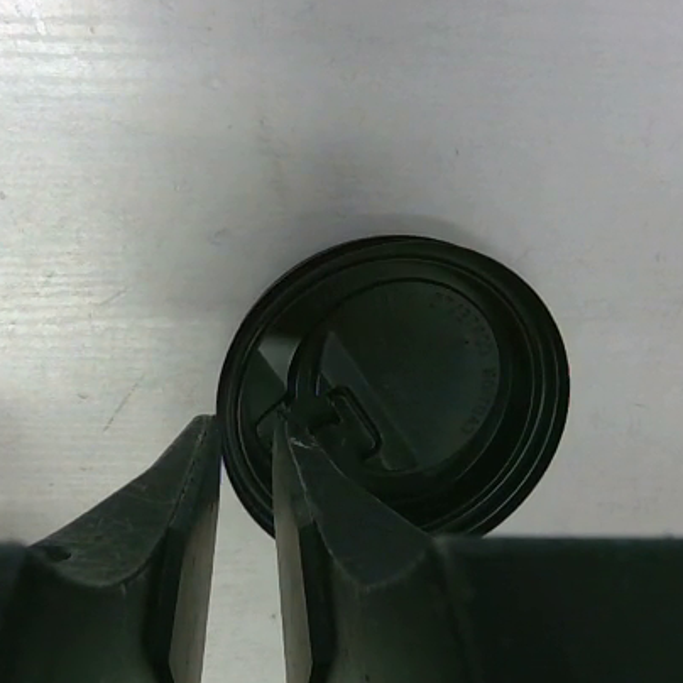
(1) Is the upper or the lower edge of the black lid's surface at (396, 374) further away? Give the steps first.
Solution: Normal (right, down, forward): [0.22, 0.28, -0.94]
Result: lower
